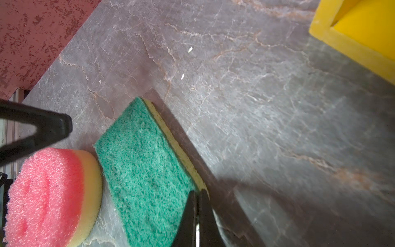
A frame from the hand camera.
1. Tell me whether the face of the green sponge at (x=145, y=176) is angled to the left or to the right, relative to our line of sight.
to the left
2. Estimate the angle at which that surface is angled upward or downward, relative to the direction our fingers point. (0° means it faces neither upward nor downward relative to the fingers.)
39 degrees upward
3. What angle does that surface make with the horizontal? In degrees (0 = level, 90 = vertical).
2 degrees
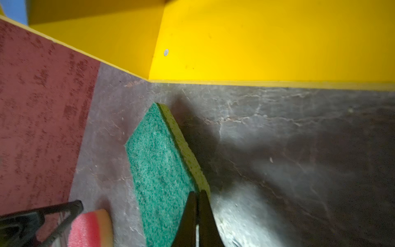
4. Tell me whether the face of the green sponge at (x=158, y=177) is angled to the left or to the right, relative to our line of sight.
to the left
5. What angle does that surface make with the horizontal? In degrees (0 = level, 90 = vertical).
4 degrees
